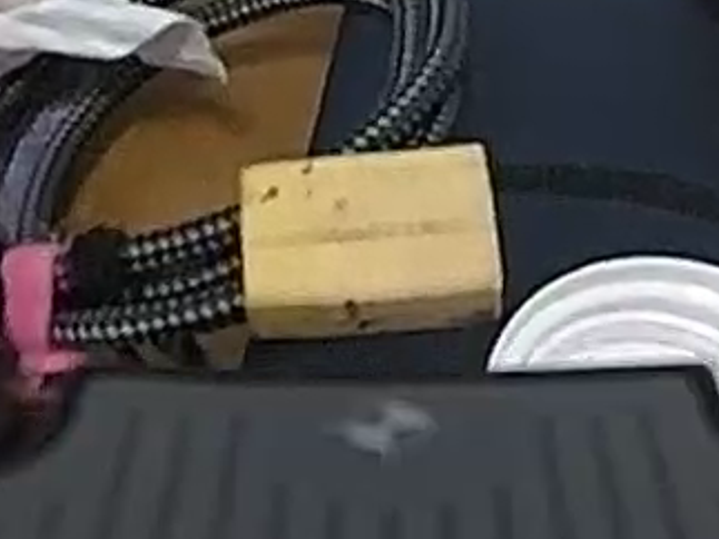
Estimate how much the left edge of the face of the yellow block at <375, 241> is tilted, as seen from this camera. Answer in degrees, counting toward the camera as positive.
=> -4
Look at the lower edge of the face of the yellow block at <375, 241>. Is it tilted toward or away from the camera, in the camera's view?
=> Toward
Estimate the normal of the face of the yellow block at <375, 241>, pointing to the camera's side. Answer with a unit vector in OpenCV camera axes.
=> [-0.06, -0.53, -0.85]
